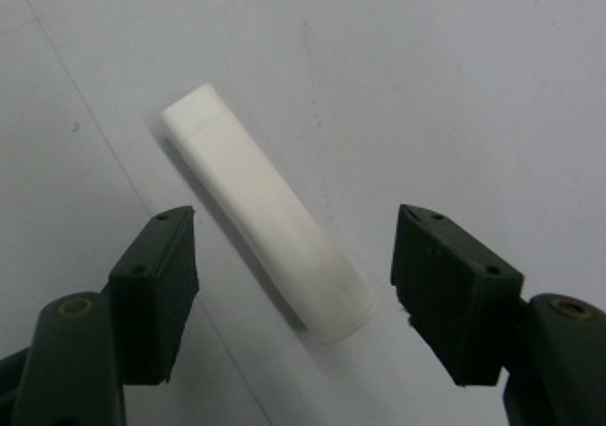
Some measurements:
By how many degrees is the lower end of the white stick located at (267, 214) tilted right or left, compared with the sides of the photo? Right by 37°.
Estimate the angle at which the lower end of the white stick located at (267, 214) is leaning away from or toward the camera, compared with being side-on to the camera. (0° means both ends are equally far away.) Away from the camera by 1°.
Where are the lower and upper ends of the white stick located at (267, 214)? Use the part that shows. (355, 330) and (179, 98)
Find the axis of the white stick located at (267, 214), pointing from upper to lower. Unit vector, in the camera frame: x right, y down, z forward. x=0.60, y=0.80, z=0.07
